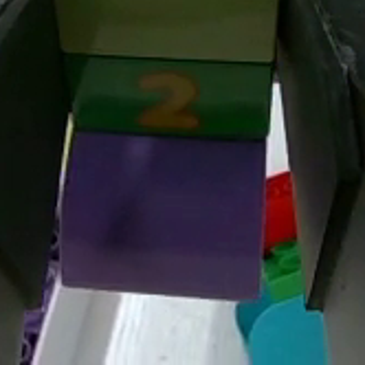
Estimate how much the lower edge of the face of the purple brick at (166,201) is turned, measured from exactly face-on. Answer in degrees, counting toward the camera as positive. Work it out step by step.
Normal (right, down, forward): x=0.04, y=0.08, z=-1.00
Result: -6
